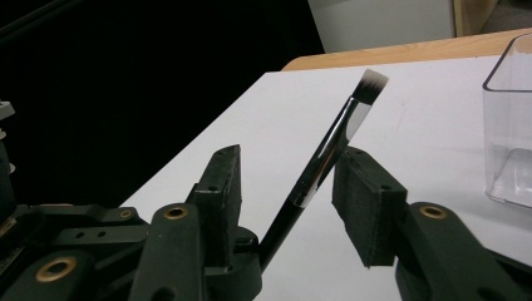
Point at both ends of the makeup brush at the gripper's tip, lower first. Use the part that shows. (256,266) and (380,73)
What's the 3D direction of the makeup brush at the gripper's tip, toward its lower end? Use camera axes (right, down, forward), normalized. (-0.41, 0.80, 0.43)
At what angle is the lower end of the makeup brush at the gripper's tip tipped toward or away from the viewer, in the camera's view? 28° away
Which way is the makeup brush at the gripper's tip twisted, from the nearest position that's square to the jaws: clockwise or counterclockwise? CW
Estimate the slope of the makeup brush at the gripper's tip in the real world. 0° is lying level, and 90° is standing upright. 38°
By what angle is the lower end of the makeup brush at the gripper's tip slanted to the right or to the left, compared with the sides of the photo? 33° left
